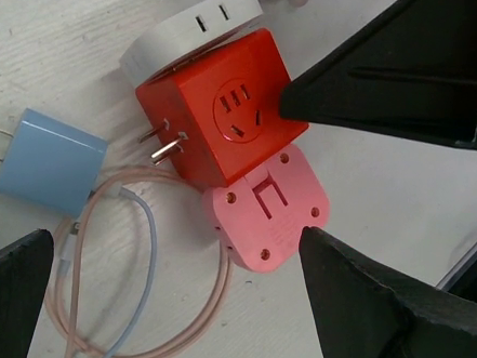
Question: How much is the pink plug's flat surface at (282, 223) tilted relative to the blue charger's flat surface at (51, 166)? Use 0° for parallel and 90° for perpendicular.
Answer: 10 deg

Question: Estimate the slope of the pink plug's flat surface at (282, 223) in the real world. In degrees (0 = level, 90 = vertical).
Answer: 9 deg

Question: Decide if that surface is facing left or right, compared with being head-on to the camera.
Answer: right

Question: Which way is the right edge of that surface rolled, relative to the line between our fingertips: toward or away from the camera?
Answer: away from the camera

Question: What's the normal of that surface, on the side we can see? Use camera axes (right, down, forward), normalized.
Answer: (0.48, -0.05, -0.88)

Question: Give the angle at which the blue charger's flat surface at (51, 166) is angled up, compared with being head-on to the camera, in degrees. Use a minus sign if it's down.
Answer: -5

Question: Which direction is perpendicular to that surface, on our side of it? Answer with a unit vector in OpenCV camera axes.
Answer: (0.51, 0.12, -0.86)

